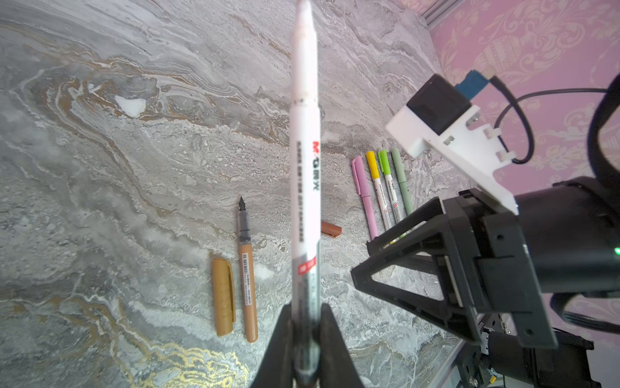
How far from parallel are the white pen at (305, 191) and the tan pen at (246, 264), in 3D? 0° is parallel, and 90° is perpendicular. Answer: 18°
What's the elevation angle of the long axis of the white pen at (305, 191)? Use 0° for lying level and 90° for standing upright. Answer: 17°
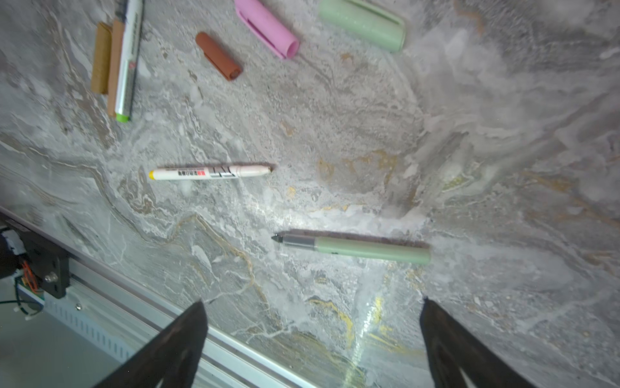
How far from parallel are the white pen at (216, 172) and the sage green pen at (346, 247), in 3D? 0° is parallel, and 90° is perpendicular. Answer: 4°
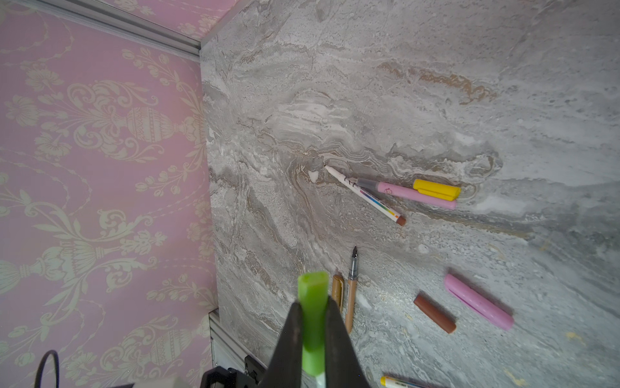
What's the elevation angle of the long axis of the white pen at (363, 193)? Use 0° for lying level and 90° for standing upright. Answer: 2°
